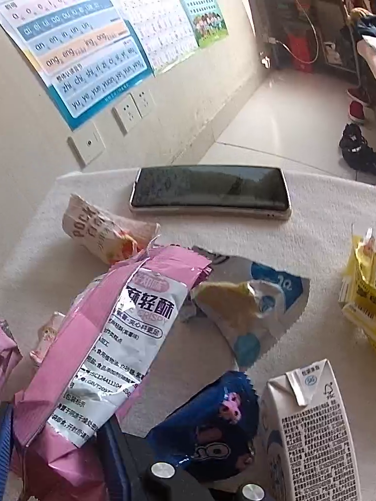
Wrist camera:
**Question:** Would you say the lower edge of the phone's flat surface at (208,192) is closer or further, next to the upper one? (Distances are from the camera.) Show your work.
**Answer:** Normal (right, down, forward): (-0.13, -0.64, -0.76)
Result: Closer.

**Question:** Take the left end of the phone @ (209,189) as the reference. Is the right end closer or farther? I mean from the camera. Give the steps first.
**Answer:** Ends: right (290,197); left (128,189)
Axis, left to right (right, down, forward): (0.97, 0.06, -0.22)
Result: Closer.

